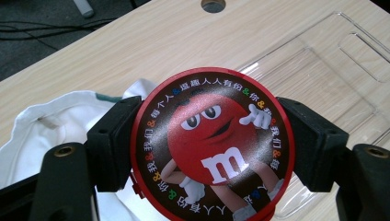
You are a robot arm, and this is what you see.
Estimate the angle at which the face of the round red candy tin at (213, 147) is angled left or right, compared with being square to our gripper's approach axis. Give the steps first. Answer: Normal (right, down, forward): [0.00, -0.20, -0.98]
Fingers: [0.00, -0.32, 0.95]
Result: 0°
